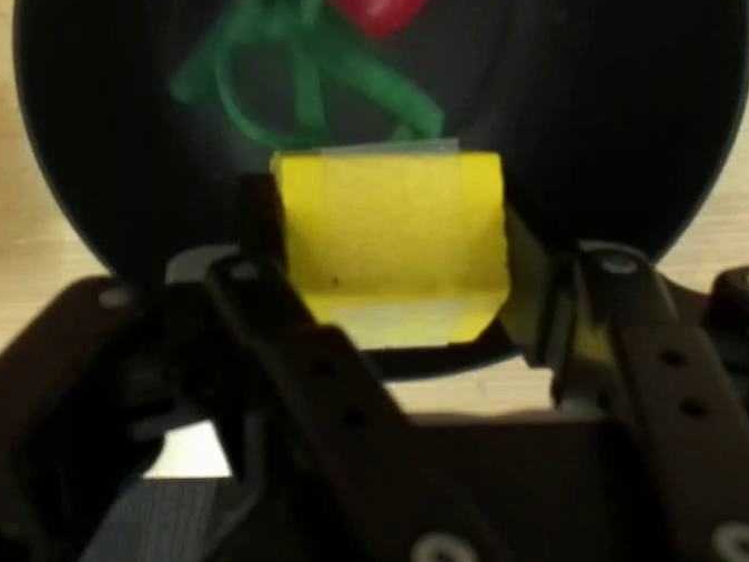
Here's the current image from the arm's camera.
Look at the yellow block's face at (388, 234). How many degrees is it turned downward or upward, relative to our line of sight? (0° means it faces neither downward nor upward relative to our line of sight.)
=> 13 degrees upward
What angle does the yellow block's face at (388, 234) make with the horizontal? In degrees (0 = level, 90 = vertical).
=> 43 degrees
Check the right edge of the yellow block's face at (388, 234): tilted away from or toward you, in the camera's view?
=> away from me
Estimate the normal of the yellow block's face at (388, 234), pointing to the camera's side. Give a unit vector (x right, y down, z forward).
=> (0.20, -0.16, -0.97)
